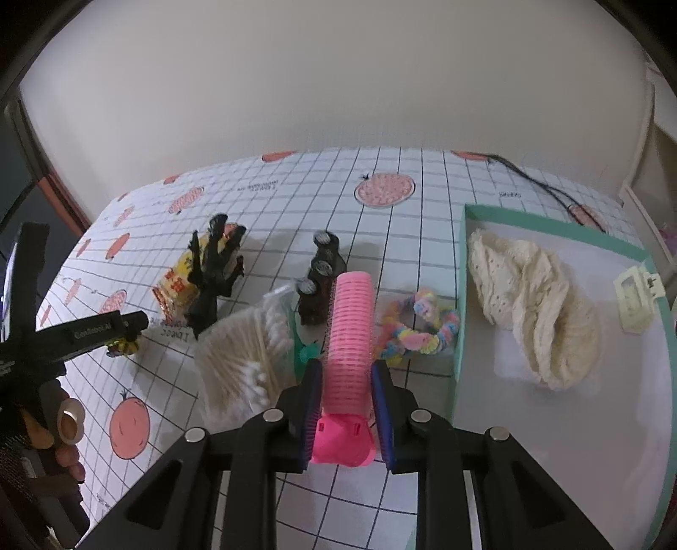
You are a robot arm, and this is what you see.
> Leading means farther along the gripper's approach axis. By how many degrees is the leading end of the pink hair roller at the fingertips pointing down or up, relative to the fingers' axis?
47° up.
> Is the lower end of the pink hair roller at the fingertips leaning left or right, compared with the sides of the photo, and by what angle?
4° left.
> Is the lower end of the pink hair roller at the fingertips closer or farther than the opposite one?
Closer.
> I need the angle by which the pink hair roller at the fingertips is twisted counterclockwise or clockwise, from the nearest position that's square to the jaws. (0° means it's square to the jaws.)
6° clockwise.
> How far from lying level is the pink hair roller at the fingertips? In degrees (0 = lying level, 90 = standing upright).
4°.
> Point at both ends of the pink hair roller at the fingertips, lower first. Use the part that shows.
column 340, row 466 and column 356, row 271
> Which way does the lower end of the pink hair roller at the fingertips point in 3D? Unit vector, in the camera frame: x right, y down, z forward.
[-0.09, 0.83, -0.55]
